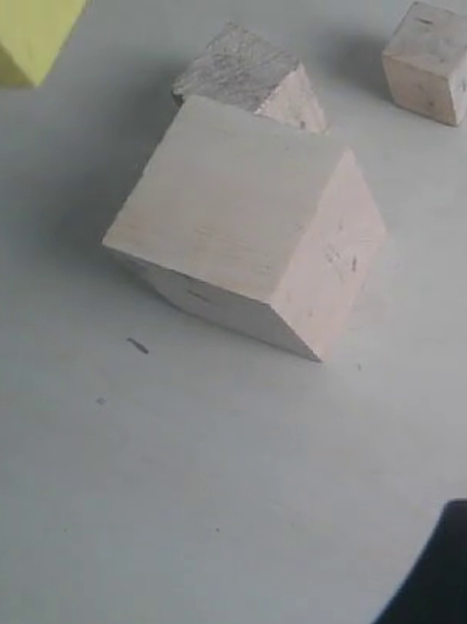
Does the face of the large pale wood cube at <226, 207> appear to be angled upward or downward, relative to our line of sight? Upward
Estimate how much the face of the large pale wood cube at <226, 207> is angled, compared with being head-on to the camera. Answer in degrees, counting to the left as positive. 25
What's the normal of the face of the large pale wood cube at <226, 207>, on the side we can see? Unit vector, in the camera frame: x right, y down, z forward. x=-0.38, y=-0.31, z=-0.87
